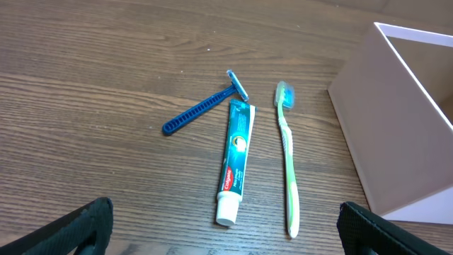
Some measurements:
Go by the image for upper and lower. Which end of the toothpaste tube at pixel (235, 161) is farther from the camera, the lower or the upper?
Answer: Upper
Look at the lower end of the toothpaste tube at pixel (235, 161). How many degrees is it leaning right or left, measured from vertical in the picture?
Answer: Left by 9 degrees
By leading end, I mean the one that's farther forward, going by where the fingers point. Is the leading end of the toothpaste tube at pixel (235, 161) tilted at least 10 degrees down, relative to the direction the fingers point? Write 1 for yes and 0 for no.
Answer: 0
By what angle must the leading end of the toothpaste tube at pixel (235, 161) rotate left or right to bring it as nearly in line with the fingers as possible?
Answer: Turn it left by 9 degrees
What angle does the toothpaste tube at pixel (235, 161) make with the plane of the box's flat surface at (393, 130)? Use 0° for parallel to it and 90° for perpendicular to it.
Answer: 8 degrees
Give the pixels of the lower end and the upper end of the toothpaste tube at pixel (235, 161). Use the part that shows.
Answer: (225, 225) and (244, 100)
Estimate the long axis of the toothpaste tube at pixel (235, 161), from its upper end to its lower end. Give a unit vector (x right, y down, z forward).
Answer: (-0.15, 0.73, -0.66)
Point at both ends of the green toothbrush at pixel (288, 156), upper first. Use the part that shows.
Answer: (280, 81) and (296, 237)
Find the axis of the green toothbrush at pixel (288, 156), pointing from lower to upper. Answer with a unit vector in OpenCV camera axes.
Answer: (0.07, -0.78, 0.62)
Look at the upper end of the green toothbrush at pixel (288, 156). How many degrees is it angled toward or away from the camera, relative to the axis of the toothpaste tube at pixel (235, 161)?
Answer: Toward by 4 degrees
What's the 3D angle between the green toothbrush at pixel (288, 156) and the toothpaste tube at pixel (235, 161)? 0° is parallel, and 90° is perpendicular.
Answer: 6 degrees
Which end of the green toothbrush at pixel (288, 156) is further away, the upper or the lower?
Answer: Upper
